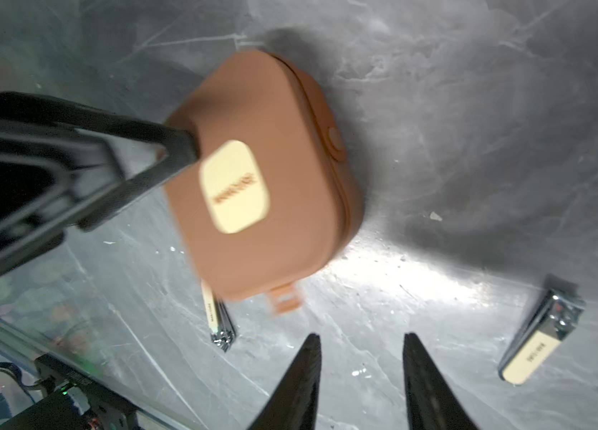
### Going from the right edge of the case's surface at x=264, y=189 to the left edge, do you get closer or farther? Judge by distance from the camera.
farther

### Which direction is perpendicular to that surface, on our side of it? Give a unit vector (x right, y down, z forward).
x=-0.53, y=0.17, z=-0.83

